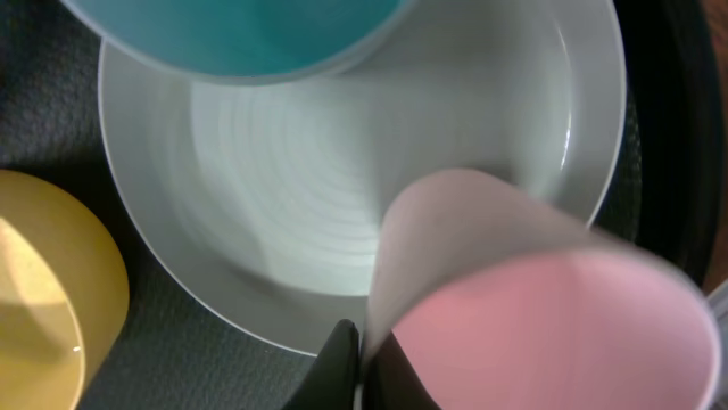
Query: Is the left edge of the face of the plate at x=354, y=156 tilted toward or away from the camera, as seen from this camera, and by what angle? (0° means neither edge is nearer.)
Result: 4° away.
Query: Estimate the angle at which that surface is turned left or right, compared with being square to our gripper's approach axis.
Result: 2° left.
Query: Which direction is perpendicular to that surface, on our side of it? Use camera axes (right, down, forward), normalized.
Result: (-0.04, 0.26, -0.96)
